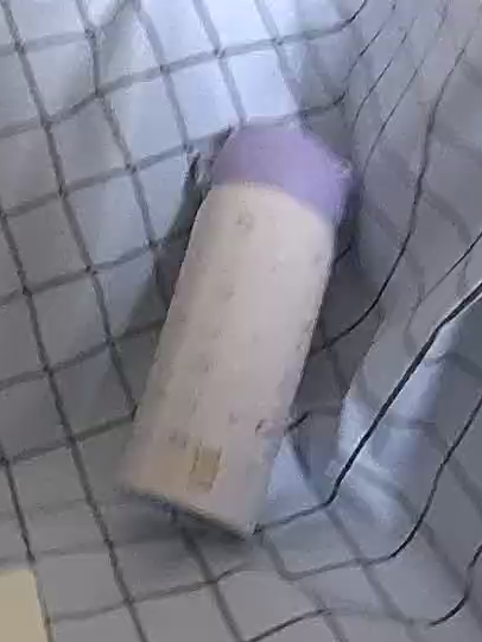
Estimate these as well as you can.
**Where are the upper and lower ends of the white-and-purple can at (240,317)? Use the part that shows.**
(283,119) and (186,518)

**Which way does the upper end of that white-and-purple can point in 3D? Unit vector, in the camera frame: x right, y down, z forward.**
(0.25, -0.90, 0.35)

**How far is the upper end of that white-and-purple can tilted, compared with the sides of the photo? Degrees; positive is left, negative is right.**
-14

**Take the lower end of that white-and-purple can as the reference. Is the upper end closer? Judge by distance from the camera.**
No

